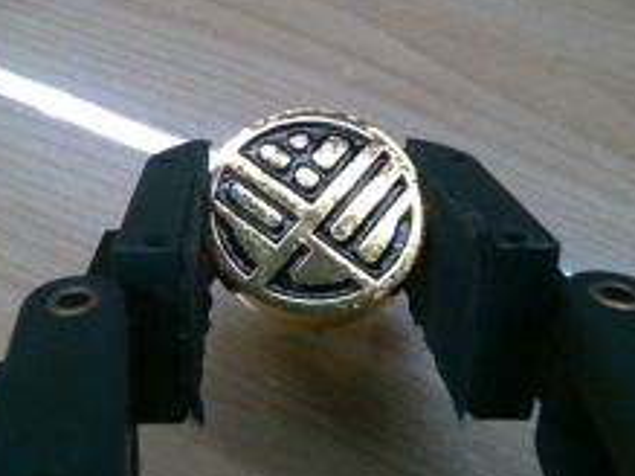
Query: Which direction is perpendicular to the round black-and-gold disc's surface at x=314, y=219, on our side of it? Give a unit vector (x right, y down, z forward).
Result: (0.00, -0.31, -0.95)
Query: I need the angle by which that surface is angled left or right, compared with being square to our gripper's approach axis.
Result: 8° left
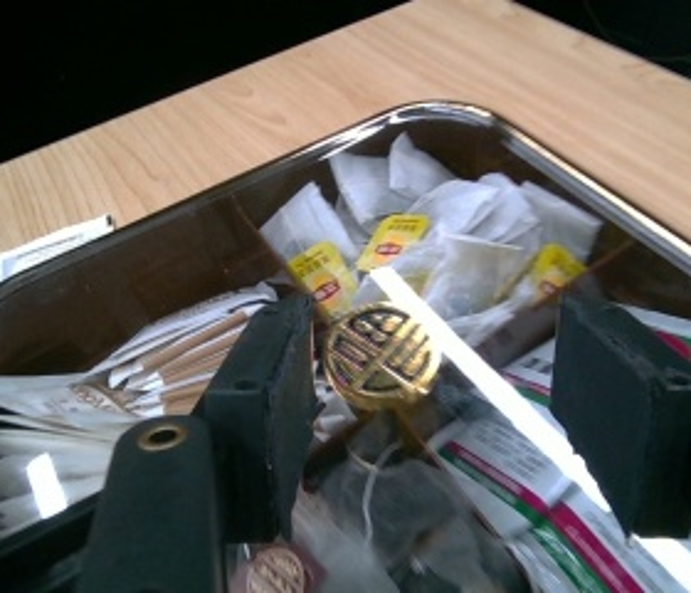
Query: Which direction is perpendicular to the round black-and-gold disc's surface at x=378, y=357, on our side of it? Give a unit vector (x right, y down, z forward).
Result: (-0.12, -0.55, -0.83)
